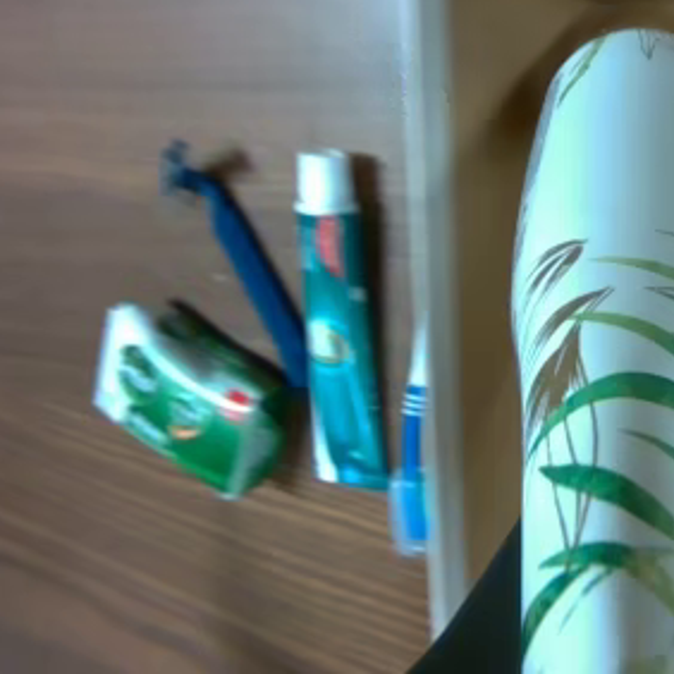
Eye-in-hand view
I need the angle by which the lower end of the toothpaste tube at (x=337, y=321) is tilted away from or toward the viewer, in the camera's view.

away from the viewer by 21°

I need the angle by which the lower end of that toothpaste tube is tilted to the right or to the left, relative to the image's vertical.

to the right by 5°

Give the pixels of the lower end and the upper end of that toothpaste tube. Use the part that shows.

(x=352, y=494) and (x=323, y=152)

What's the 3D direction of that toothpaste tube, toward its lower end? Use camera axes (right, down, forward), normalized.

(0.09, 0.93, 0.36)

